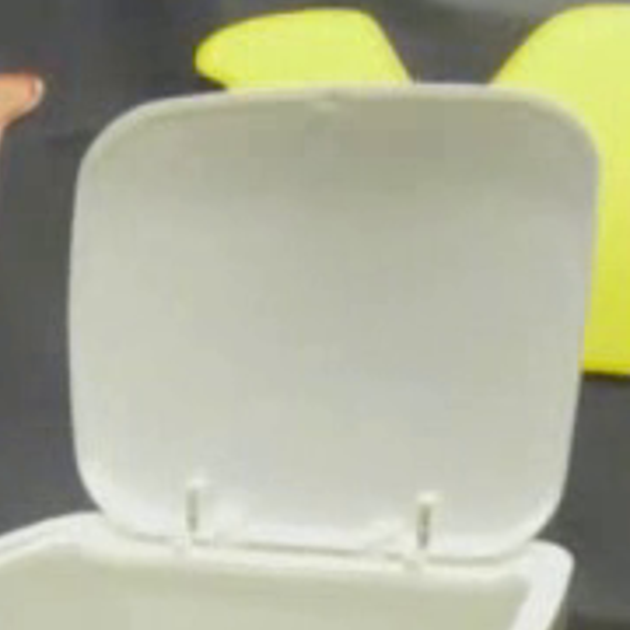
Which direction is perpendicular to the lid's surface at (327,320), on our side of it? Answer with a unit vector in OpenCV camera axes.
(-0.31, 0.01, -0.95)
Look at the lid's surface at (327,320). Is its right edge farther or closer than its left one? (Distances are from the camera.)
closer
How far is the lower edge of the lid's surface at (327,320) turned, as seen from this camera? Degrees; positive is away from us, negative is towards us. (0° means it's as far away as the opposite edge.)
1
